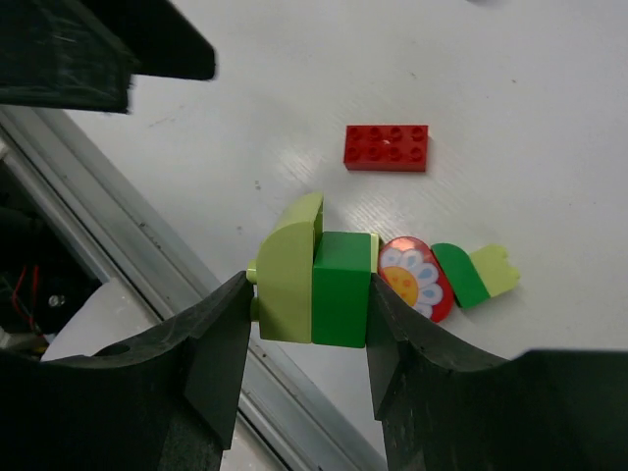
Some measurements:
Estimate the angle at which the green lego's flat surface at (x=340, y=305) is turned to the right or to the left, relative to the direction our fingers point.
Left by 5°.

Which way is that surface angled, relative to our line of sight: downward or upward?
Down.

